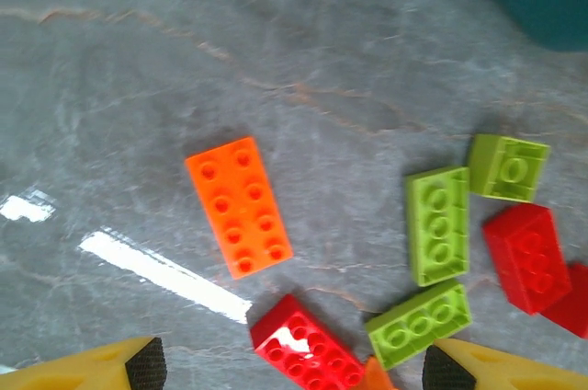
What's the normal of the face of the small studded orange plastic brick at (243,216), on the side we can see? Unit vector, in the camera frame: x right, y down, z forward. (0.31, 0.20, -0.93)
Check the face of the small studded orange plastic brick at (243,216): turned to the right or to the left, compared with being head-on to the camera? Right
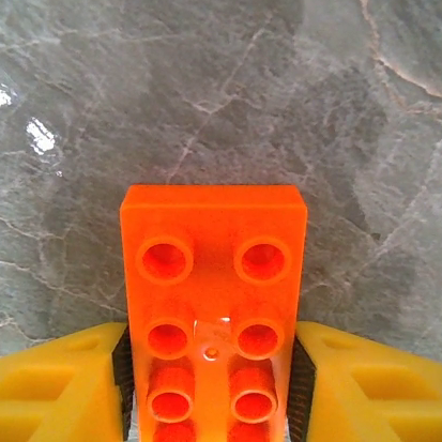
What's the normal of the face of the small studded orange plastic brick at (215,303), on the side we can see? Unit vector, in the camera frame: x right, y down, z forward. (0.01, 0.43, -0.90)
